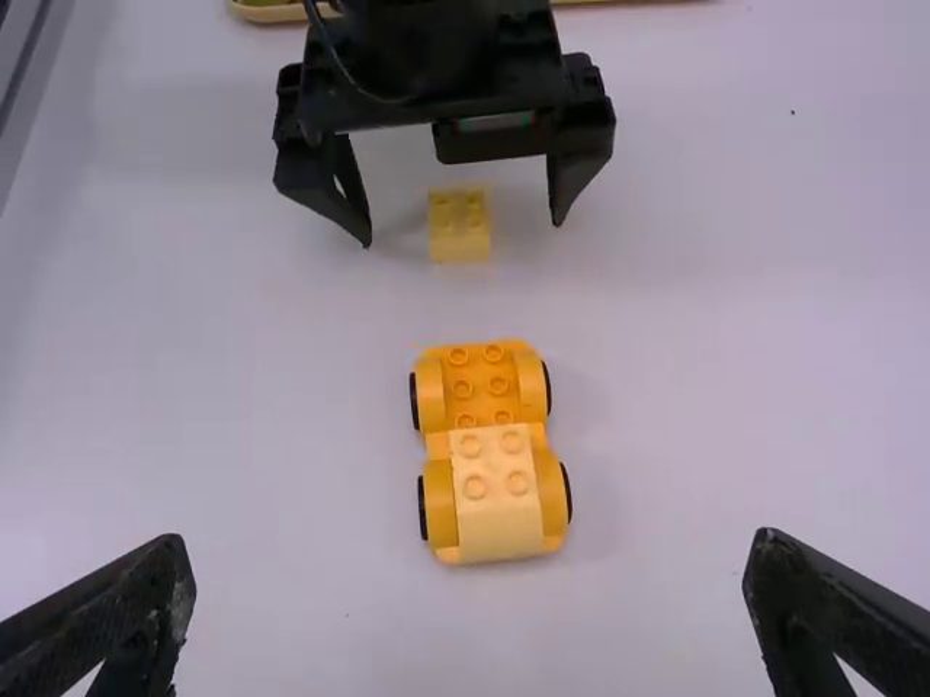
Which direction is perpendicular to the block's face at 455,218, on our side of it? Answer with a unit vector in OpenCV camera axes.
x=-0.02, y=-0.38, z=-0.92

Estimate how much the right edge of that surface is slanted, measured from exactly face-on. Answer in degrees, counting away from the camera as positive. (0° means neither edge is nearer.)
-2

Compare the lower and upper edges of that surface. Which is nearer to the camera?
The lower edge.

